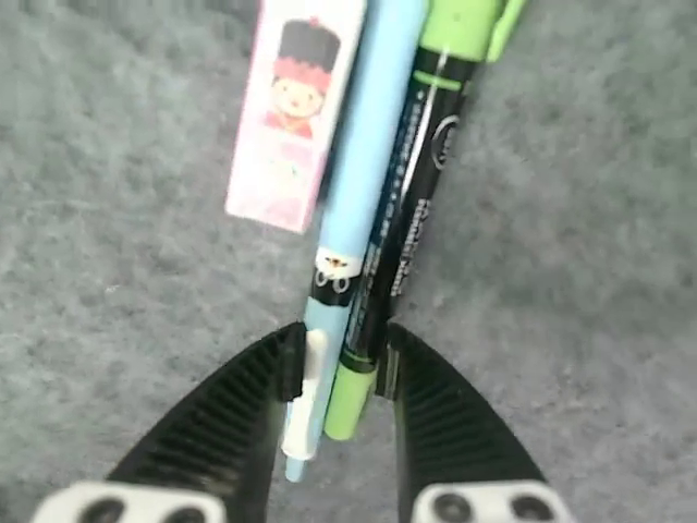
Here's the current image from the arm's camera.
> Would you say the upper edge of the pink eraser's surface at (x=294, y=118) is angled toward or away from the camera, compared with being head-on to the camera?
Toward
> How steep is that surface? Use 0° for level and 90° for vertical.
1 deg
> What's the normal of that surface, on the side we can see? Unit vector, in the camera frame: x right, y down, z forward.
x=-0.02, y=0.47, z=-0.88
